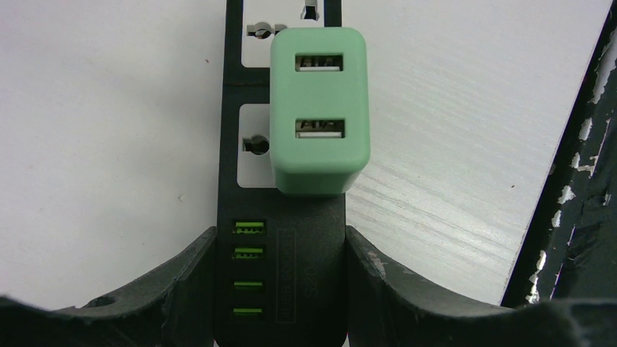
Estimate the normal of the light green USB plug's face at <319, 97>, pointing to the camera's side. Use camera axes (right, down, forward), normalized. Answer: [0.02, -0.21, -0.98]
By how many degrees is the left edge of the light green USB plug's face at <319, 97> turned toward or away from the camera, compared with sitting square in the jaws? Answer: 2 degrees away
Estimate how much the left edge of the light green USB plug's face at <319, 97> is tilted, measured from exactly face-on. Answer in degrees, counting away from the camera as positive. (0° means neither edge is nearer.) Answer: -3
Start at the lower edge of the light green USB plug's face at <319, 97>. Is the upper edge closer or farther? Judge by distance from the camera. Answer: farther
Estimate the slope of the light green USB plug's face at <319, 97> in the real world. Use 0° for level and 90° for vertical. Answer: 1 degree
